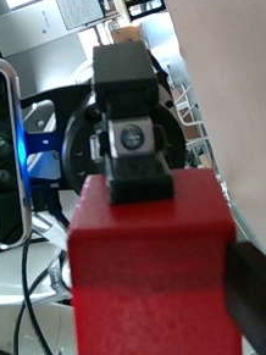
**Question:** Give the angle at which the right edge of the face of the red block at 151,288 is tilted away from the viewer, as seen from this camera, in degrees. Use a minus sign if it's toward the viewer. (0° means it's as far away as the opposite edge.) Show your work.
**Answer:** Normal (right, down, forward): [-0.06, 0.34, -0.94]
Result: -2

